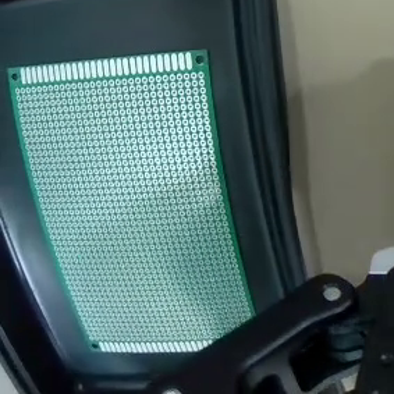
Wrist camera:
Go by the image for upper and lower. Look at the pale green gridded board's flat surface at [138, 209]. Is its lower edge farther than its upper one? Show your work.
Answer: Normal (right, down, forward): x=-0.15, y=0.40, z=-0.90
Result: yes
